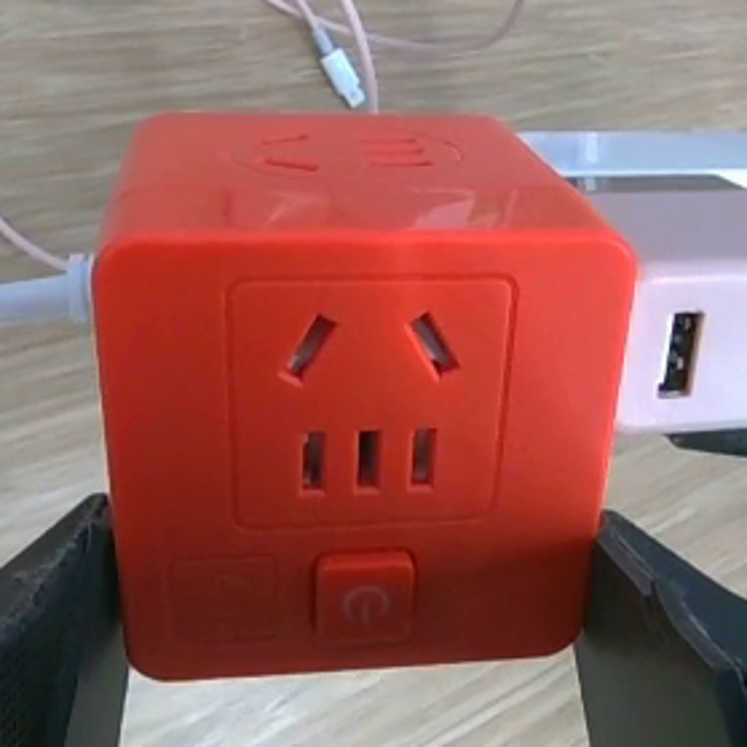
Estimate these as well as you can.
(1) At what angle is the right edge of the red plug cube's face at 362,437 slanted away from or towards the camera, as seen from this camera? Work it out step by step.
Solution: Normal (right, down, forward): (0.14, 0.42, -0.90)
Result: away from the camera by 8°
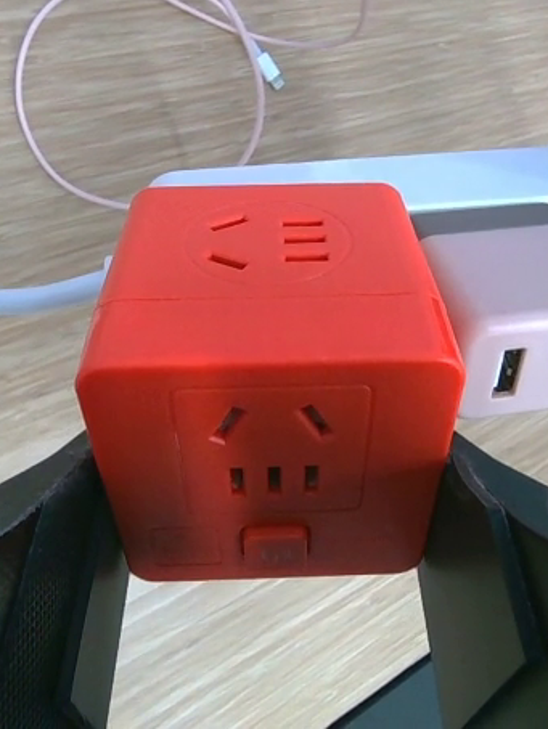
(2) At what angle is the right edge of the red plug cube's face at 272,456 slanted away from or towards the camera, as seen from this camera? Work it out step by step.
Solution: Normal (right, down, forward): (0.03, 0.61, -0.79)
Result: away from the camera by 2°
